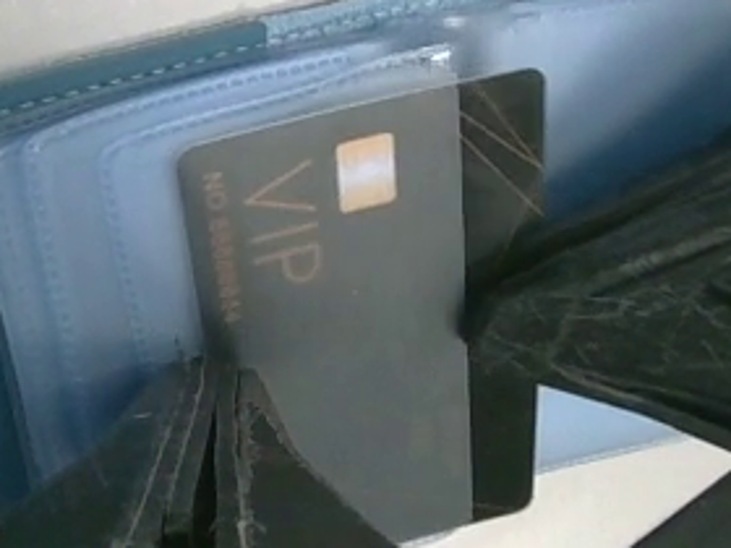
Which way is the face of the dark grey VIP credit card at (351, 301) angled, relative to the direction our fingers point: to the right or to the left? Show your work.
Normal (right, down, forward): (0.45, 0.42, -0.79)
Fingers: (-0.06, -0.78, 0.62)
Result: right
